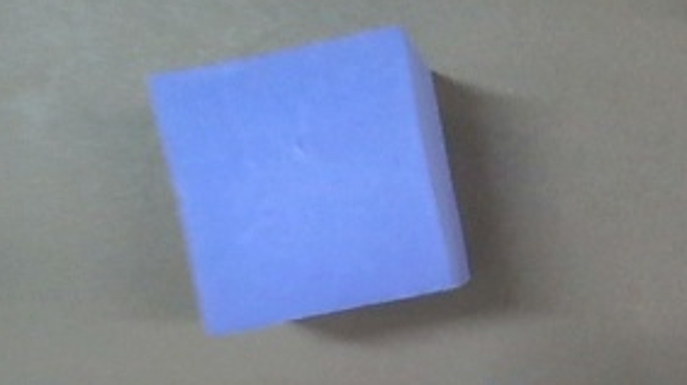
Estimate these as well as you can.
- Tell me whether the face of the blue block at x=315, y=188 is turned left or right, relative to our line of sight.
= Left
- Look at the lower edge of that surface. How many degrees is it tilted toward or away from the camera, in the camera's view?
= 2° toward
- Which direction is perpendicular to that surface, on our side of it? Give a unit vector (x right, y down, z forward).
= (-0.20, -0.03, -0.98)
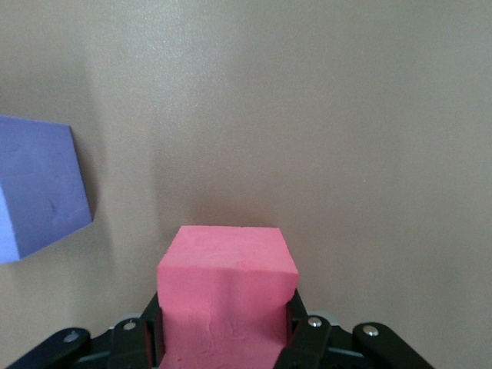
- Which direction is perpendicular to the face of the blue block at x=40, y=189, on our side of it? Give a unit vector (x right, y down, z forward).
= (0.99, -0.17, -0.01)
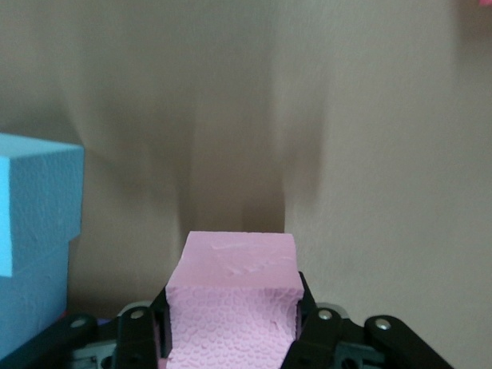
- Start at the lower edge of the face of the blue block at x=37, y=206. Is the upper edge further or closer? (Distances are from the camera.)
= Closer
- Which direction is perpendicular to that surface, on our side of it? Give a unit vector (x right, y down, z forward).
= (0.99, 0.13, 0.01)
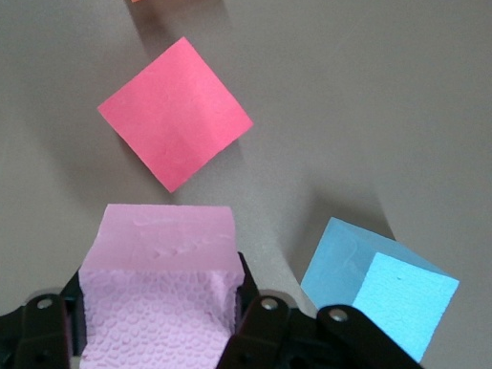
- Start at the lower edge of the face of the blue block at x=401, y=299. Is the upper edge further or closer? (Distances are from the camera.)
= Closer
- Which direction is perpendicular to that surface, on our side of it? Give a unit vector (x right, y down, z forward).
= (0.23, 0.24, -0.95)
